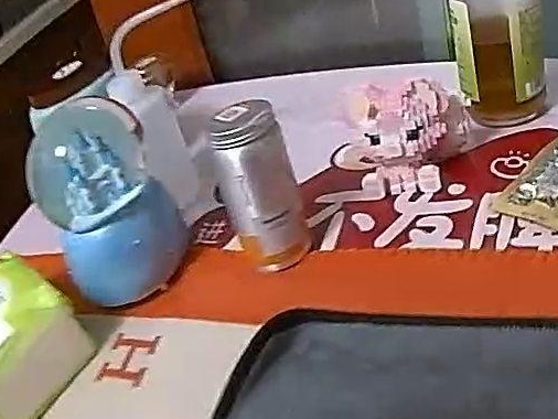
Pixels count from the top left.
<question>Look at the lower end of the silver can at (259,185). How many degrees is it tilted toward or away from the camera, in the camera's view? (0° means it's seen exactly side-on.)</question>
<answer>23 degrees away</answer>
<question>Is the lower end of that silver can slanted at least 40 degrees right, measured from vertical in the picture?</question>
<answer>nope</answer>
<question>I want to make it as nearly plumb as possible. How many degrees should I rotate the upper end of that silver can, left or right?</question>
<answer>turn it 4 degrees left</answer>
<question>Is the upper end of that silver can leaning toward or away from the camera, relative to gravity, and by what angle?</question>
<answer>7 degrees away</answer>
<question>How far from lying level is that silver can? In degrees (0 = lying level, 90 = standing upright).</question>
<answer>82 degrees</answer>
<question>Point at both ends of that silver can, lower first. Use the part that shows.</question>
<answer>(285,268) and (237,101)</answer>
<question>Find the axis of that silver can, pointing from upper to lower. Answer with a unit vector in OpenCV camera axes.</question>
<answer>[0.28, 0.86, 0.43]</answer>
